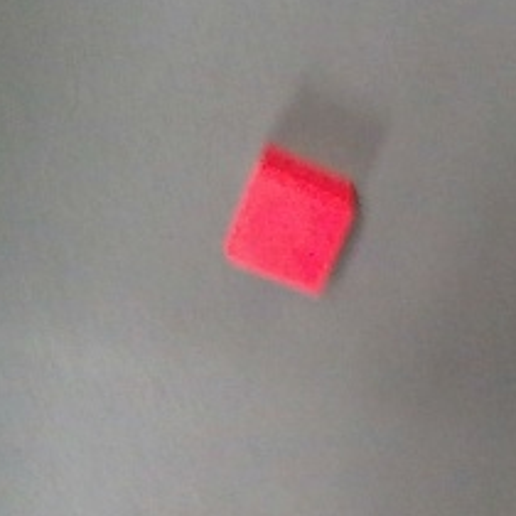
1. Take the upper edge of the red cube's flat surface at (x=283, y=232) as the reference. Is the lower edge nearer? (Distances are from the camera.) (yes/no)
no
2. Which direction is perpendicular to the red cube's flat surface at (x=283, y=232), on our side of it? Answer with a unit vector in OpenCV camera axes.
x=-0.09, y=0.33, z=-0.94
